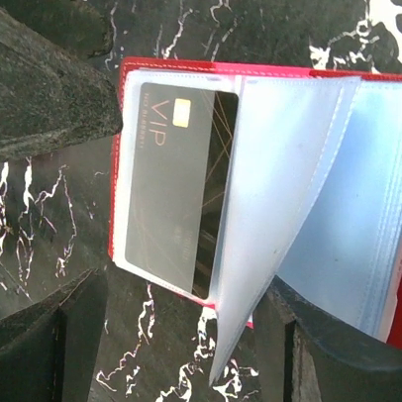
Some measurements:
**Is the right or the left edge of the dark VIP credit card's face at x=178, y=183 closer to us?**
the right edge

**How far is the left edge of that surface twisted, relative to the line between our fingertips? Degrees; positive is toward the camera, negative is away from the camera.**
-41

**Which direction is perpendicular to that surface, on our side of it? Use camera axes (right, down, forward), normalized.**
[-0.64, 0.07, -0.76]

